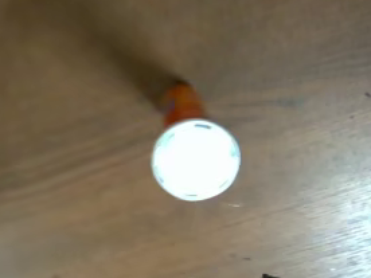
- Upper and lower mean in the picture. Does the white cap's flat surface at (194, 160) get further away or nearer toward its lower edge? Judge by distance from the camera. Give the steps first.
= Normal (right, down, forward): [0.06, 0.28, -0.96]
Result: further away
